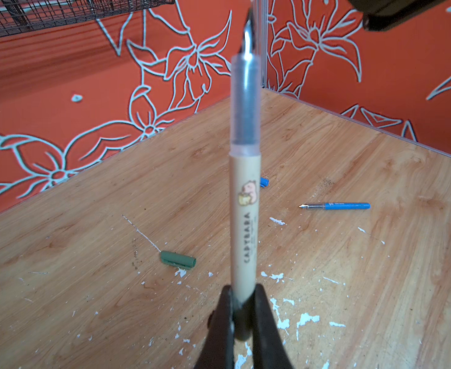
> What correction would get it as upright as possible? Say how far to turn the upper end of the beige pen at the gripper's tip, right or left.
turn it 6 degrees left
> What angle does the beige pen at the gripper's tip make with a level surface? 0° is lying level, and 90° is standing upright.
60 degrees
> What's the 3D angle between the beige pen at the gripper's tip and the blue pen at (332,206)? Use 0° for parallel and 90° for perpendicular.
87 degrees
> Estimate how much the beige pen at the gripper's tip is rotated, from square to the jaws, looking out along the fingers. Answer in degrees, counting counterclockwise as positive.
0
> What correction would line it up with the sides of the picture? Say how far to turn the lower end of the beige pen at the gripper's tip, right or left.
0 degrees
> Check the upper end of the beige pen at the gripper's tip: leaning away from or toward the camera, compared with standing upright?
away
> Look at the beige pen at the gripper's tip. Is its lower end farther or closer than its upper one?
farther
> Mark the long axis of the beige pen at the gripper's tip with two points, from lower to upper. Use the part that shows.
(243,340) and (245,9)
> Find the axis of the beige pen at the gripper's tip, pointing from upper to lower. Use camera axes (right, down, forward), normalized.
(0.02, 0.96, 0.28)
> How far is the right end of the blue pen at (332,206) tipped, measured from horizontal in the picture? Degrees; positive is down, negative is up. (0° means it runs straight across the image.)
-1
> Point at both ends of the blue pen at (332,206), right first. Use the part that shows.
(370,205) and (299,206)
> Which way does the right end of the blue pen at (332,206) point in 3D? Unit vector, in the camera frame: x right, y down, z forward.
(0.98, -0.02, -0.20)
